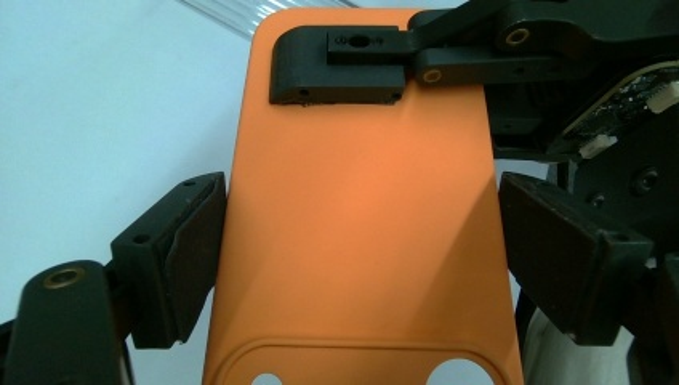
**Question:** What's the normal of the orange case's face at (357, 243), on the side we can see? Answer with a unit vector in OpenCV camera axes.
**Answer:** [0.03, -0.32, -0.95]

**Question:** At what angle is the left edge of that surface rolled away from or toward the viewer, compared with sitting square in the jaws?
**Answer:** toward by 2 degrees

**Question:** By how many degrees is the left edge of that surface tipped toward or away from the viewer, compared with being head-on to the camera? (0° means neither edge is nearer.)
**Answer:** toward by 5 degrees

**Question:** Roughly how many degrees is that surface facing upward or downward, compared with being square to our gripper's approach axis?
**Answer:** up by 36 degrees

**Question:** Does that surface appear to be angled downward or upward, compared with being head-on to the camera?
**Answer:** up

